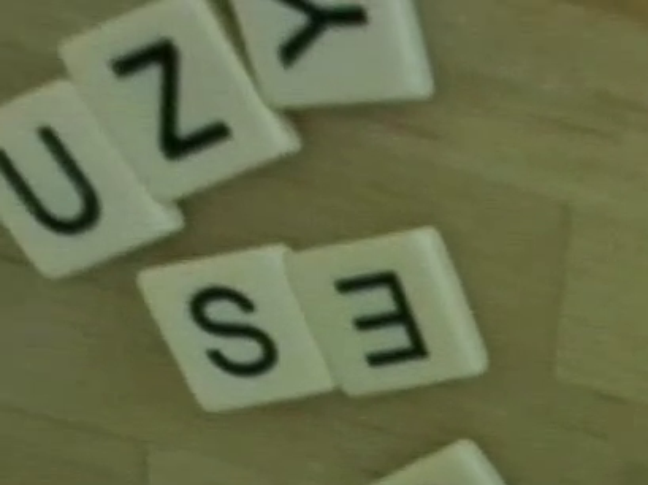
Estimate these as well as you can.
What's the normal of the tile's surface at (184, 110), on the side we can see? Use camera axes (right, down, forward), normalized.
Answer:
(-0.46, 0.21, -0.87)
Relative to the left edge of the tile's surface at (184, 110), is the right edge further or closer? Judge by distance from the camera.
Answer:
Closer
